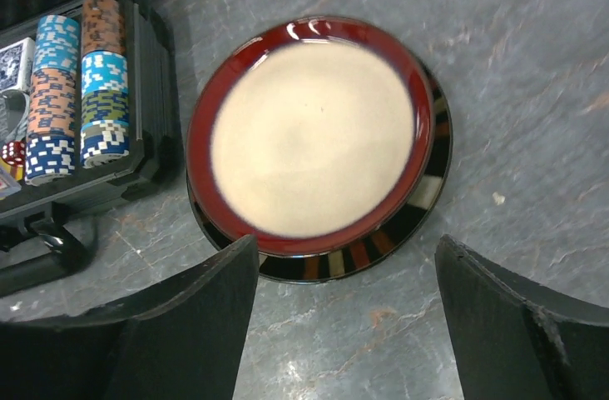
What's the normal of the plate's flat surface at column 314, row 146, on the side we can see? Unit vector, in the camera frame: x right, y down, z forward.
[-0.33, -0.24, -0.91]

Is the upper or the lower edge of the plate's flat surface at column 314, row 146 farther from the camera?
The upper edge.

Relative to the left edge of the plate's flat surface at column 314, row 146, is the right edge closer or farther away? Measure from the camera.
Closer.

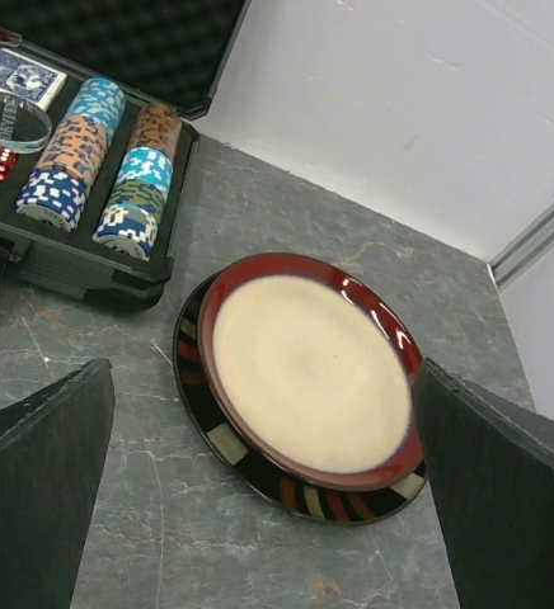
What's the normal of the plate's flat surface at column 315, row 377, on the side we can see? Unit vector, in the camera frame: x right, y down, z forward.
[0.44, -0.57, -0.70]

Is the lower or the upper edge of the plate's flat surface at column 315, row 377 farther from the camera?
The upper edge.

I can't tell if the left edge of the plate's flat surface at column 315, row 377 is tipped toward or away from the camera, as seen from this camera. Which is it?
Toward the camera.

